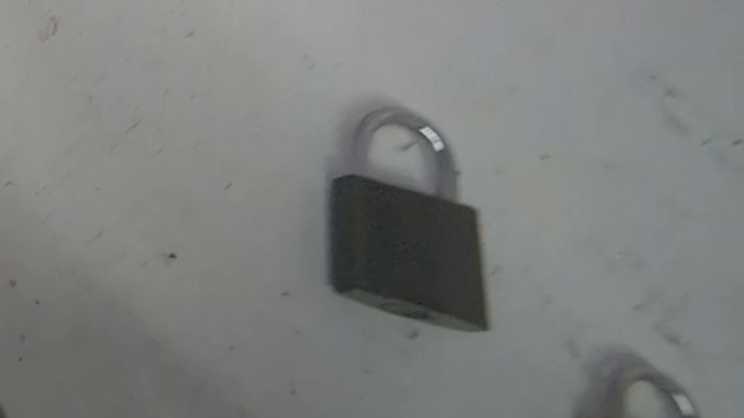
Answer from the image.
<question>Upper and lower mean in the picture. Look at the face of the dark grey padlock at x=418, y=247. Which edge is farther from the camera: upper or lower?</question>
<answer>The upper edge.</answer>
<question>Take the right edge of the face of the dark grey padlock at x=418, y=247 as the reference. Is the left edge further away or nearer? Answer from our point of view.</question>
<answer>Nearer.</answer>
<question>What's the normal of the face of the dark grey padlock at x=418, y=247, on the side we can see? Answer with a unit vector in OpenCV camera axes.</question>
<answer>(0.58, -0.26, -0.77)</answer>
